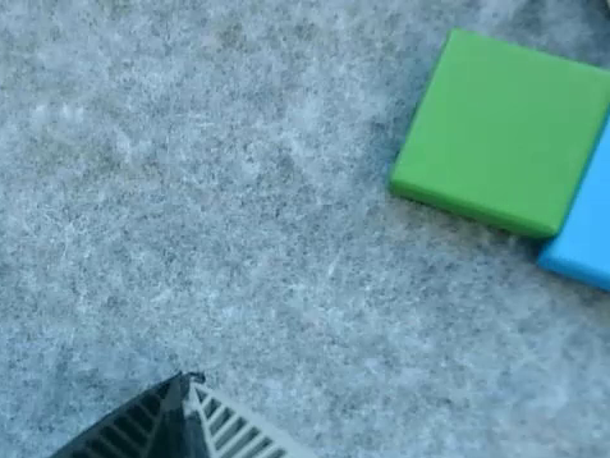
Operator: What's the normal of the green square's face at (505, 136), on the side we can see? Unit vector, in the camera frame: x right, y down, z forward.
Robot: x=0.01, y=-0.20, z=-0.98
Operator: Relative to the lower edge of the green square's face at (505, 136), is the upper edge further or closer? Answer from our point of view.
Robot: Further
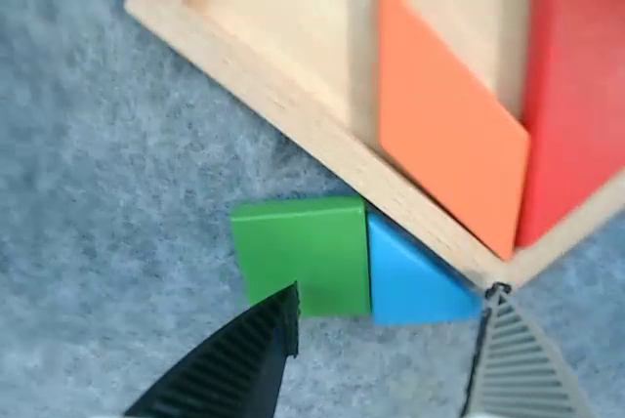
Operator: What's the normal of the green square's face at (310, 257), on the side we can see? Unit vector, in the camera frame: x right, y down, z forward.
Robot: x=-0.05, y=0.43, z=-0.90
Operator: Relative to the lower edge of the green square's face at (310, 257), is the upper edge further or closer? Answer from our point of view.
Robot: Closer
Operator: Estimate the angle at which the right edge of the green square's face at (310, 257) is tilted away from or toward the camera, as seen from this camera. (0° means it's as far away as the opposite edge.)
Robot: Toward by 4 degrees
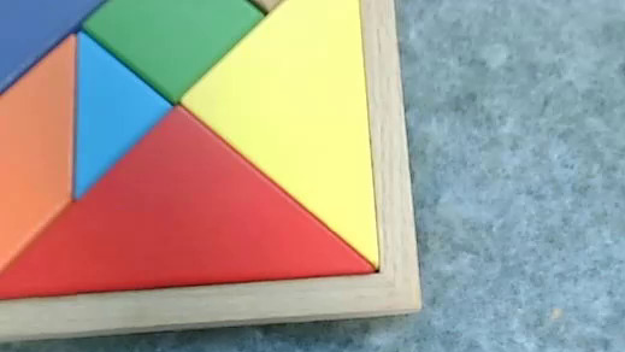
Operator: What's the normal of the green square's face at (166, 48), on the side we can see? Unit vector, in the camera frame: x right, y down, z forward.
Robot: x=-0.10, y=-0.39, z=-0.92
